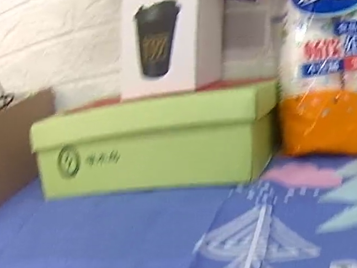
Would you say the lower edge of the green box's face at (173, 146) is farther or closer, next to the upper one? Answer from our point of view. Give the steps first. Normal (right, down, forward): x=-0.37, y=0.22, z=-0.90
Result: farther
